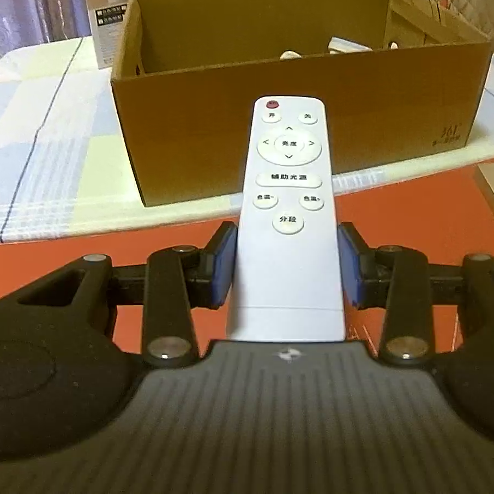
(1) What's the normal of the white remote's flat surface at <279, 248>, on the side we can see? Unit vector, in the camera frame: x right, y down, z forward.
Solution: [-0.06, -0.57, -0.82]
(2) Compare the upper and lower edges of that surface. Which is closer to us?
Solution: lower
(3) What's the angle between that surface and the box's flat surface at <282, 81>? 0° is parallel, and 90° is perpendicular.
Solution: 89°
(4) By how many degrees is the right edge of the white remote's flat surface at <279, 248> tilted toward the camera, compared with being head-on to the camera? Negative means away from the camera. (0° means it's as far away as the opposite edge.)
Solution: 0
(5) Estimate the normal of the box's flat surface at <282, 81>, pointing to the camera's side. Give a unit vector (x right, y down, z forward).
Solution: [0.21, 0.78, -0.58]
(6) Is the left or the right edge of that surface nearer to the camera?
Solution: left
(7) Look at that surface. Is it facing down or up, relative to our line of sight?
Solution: down
